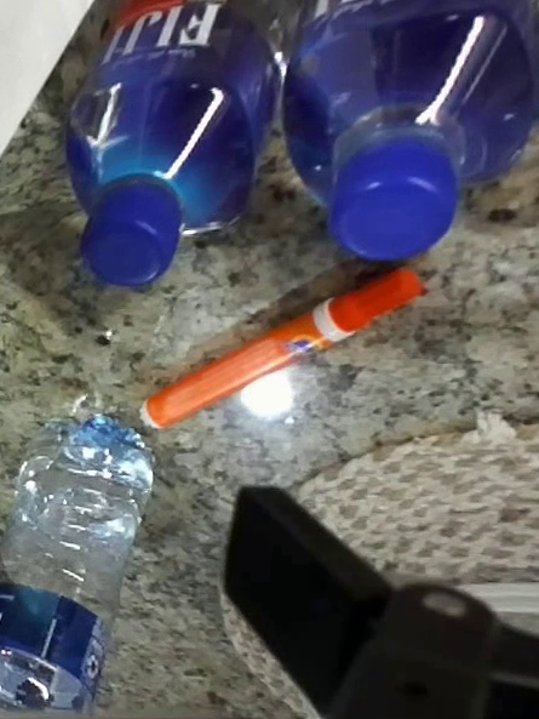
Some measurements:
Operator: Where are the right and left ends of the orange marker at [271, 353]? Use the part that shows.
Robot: [417, 276] and [143, 419]
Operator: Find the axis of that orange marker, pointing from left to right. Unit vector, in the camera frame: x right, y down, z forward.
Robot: x=0.74, y=-0.41, z=-0.53
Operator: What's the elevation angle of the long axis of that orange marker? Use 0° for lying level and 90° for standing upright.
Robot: 0°
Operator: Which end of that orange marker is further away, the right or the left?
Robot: Left
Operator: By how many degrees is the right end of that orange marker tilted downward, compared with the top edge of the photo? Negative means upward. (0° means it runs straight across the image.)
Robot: -27
